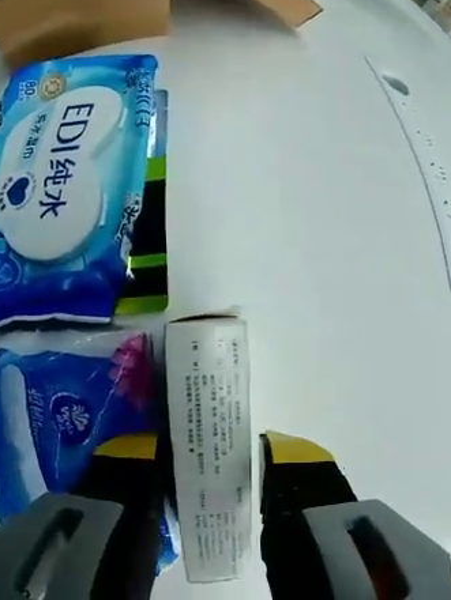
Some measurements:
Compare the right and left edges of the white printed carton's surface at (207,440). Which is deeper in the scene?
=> The right edge
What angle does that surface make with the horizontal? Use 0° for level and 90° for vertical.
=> 1°
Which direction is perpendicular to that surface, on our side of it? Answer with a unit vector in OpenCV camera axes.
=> (0.19, -0.13, -0.97)
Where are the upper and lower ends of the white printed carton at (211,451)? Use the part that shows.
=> (204,316) and (218,582)
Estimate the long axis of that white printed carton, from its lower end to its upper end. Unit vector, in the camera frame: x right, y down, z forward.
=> (-0.05, -0.99, 0.12)
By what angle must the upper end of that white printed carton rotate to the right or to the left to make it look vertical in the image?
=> Turn it to the right by 3°
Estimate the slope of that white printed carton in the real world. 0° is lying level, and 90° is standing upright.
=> 0°
